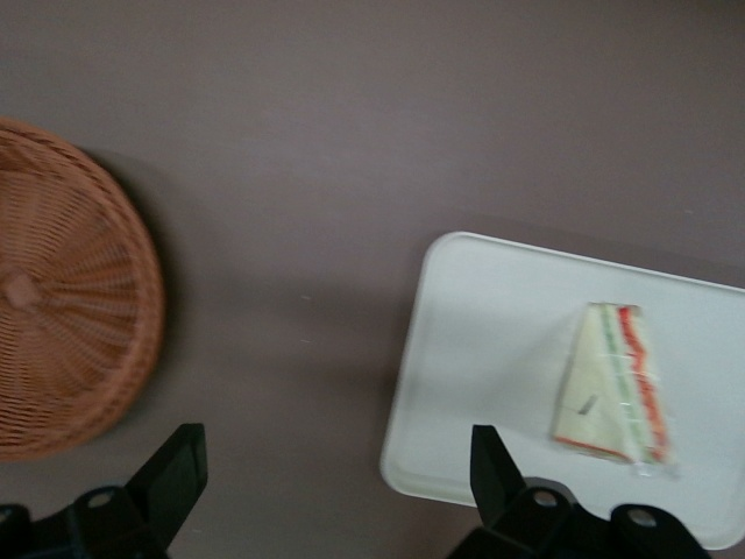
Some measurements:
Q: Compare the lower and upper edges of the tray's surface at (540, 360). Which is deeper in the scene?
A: lower
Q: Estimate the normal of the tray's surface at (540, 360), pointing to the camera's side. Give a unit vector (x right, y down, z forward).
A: x=0.00, y=0.12, z=-0.99
